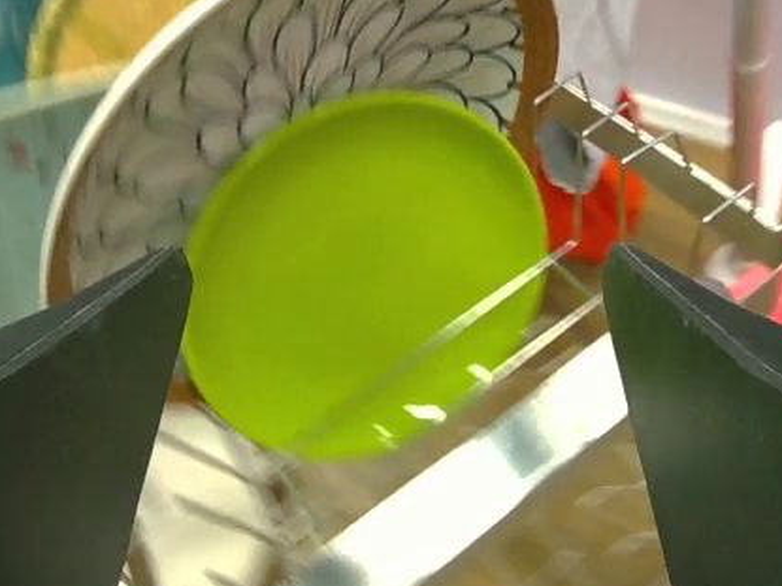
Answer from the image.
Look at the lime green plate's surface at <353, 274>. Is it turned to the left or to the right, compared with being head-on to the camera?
Right.
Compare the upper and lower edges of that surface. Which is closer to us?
Upper.
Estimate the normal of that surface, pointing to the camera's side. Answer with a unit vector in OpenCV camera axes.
(0.37, 0.32, -0.87)
